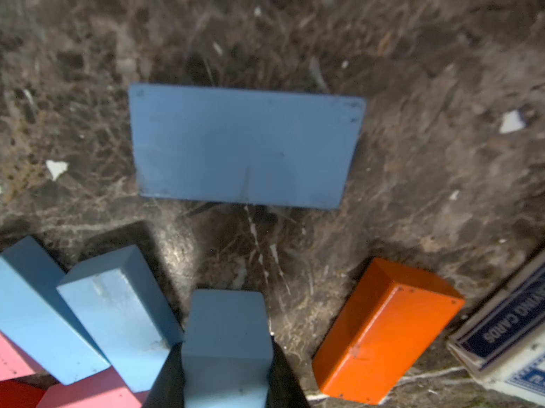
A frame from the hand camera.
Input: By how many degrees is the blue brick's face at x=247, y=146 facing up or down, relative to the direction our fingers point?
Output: 3 deg up
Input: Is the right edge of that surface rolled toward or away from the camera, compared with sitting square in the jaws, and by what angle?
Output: 1 deg toward
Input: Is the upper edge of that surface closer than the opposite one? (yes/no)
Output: Yes
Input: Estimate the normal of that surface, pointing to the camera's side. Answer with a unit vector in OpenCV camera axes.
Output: (0.16, 0.36, -0.92)
